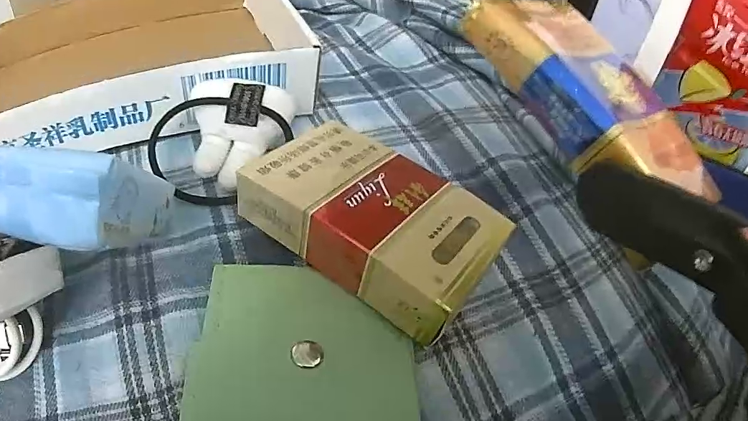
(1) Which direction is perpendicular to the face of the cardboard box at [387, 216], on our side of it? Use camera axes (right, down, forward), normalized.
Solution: (0.13, -0.73, -0.67)
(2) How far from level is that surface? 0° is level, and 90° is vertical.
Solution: 3°.
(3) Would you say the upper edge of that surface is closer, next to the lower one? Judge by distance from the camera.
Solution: No.
